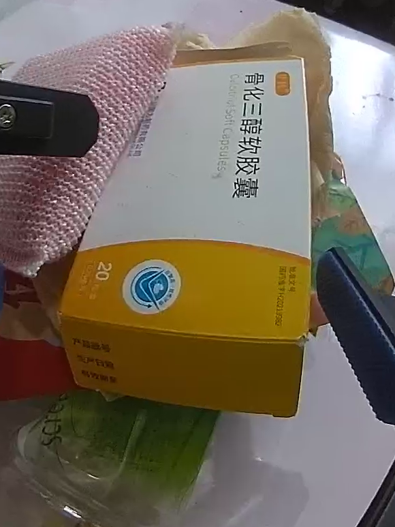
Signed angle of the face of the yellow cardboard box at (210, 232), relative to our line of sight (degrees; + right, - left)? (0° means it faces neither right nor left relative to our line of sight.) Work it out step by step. Normal (right, down, forward): (-0.19, -0.47, -0.86)
Result: -11
